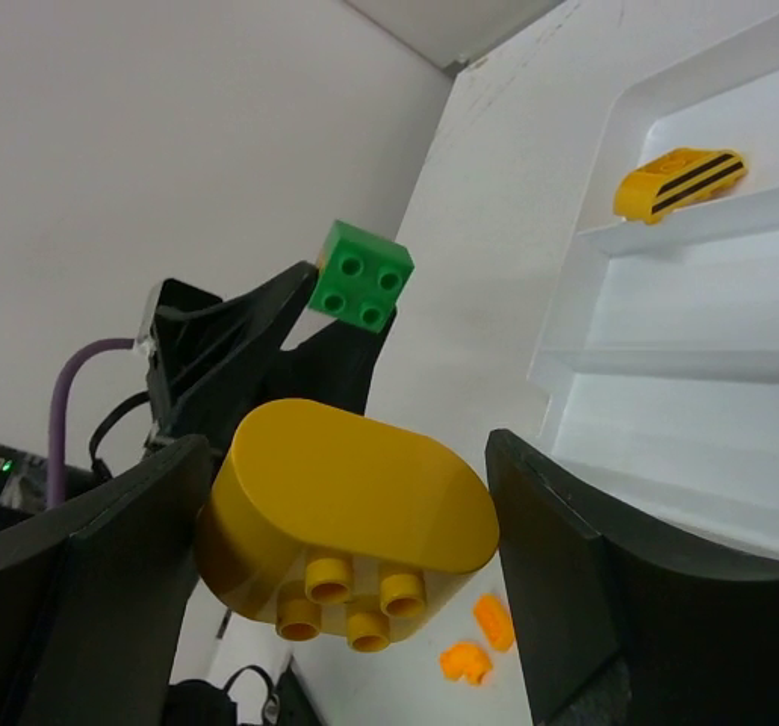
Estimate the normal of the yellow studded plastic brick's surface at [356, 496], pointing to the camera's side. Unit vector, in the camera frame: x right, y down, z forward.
x=0.40, y=-0.72, z=-0.57
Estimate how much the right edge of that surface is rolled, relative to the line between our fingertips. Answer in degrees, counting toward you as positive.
-23
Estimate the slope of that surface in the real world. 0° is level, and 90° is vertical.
81°
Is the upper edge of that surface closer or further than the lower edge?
further
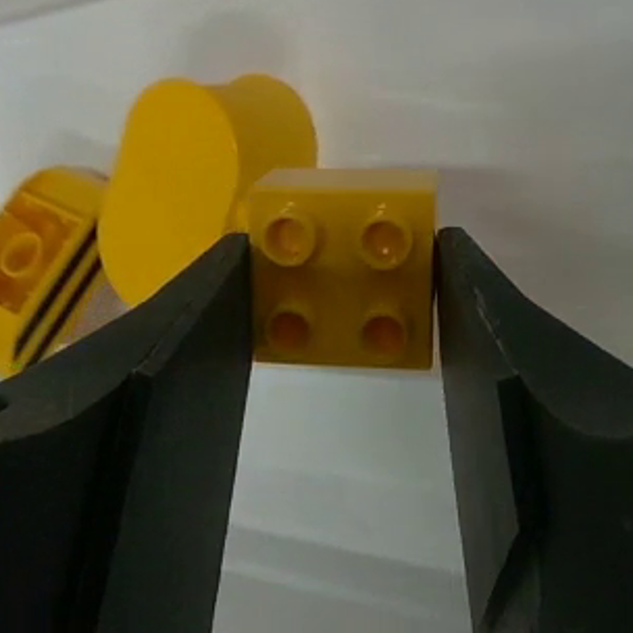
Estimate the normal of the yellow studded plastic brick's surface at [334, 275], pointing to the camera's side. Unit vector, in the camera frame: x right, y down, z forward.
x=-0.17, y=0.29, z=-0.94
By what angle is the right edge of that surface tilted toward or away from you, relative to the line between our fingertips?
toward by 5°
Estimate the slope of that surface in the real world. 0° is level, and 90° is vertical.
25°
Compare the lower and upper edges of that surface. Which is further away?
lower
